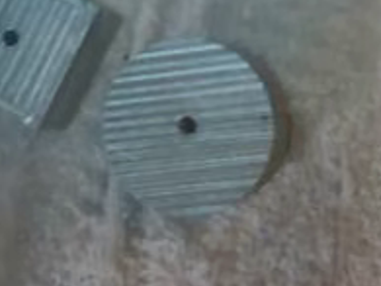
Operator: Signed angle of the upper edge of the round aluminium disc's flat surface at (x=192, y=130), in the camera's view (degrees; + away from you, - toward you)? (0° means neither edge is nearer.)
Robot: -3
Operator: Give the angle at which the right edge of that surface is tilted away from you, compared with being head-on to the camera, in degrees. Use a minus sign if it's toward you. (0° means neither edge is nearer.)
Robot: -13
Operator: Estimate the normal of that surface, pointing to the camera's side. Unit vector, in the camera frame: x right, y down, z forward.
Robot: x=-0.23, y=0.06, z=-0.97
